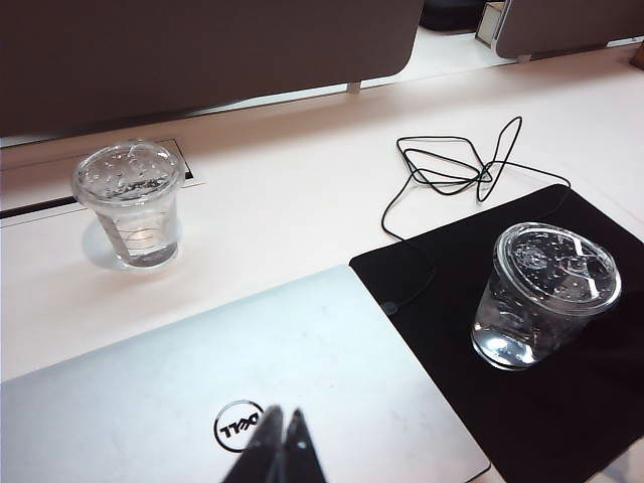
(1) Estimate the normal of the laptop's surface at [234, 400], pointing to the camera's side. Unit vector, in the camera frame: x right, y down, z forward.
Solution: (0.09, -0.69, -0.72)
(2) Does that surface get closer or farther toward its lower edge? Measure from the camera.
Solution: closer
